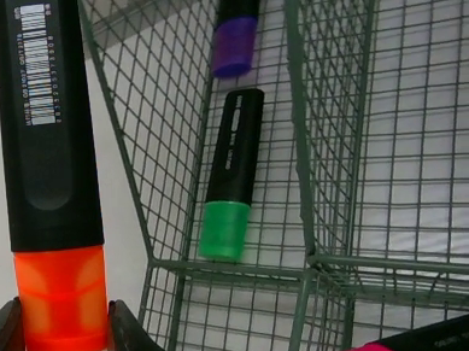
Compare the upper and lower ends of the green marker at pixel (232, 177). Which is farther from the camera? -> Upper.
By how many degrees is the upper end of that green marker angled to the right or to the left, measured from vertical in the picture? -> 8° right.
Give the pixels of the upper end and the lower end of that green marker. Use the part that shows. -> (244, 88) and (220, 261)
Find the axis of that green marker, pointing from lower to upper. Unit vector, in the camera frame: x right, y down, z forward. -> [0.11, -0.92, 0.36]
